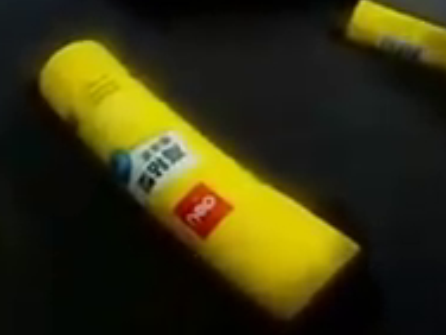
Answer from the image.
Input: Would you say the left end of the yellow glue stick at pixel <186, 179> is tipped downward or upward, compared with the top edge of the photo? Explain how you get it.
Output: Ends: left <55, 53>; right <333, 284>
Result: Up
